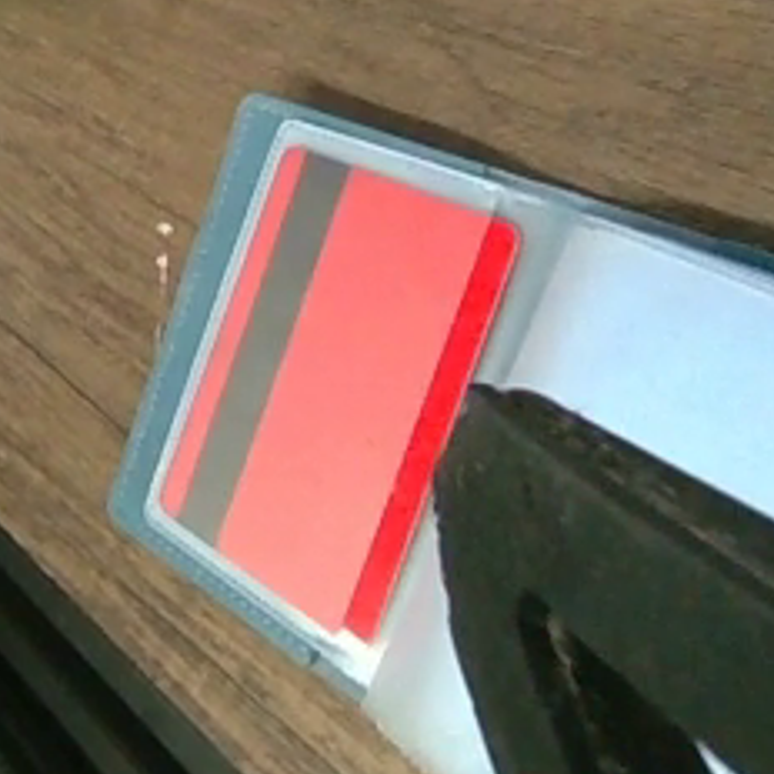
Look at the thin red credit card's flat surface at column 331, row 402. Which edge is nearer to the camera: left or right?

right

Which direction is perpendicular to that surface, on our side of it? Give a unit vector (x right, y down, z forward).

x=-0.51, y=-0.06, z=-0.86

